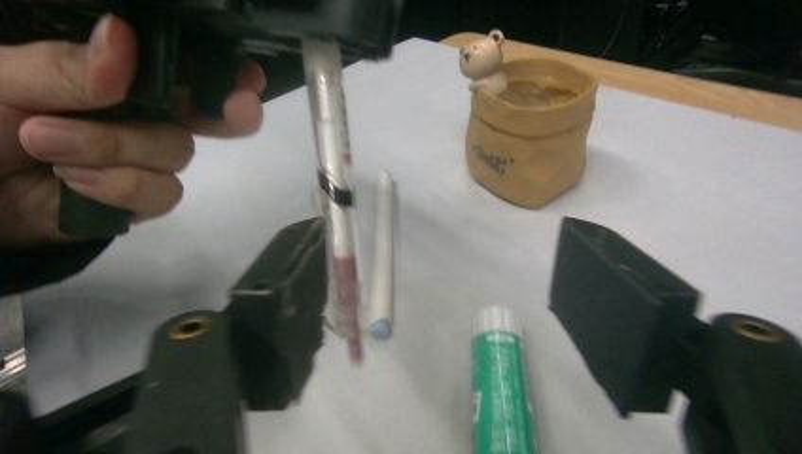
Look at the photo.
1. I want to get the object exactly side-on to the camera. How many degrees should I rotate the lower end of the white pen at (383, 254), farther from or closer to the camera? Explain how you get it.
Ends: lower (379, 339); upper (386, 171)
Axis, upper to lower (right, down, forward): (0.00, 0.66, -0.75)
Result: turn it farther from the camera by 47 degrees
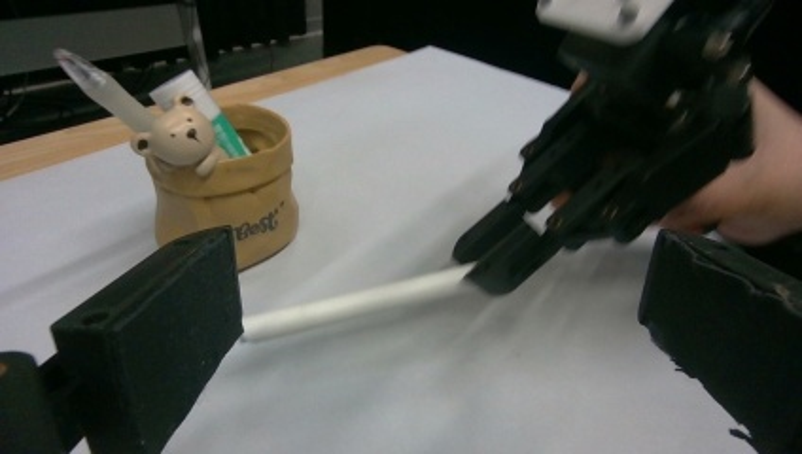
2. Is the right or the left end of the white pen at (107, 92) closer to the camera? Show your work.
Ends: right (150, 129); left (55, 50)
Axis, left to right (right, down, forward): (0.08, 0.32, 0.94)
Result: the left end
